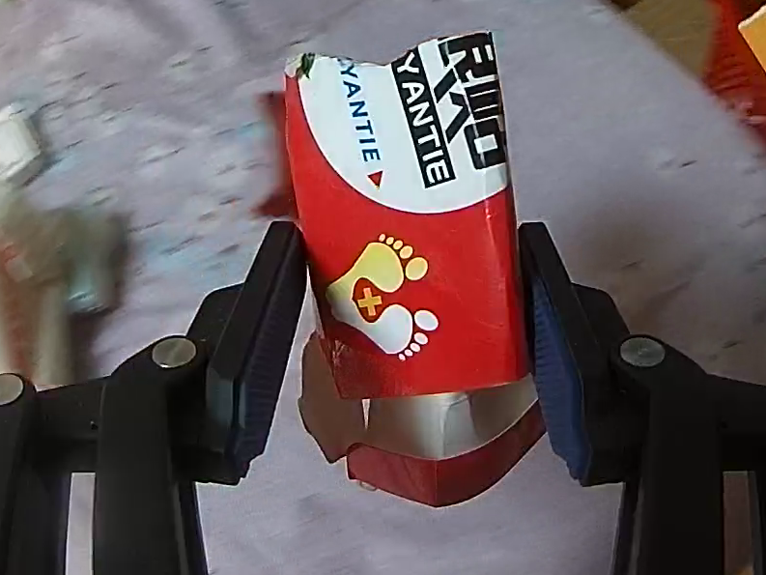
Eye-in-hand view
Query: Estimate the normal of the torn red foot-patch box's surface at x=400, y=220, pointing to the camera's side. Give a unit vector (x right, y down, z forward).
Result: [-0.38, 0.21, -0.90]
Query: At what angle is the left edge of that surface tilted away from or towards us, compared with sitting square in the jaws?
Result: 21° away
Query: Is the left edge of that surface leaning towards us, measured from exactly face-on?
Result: no
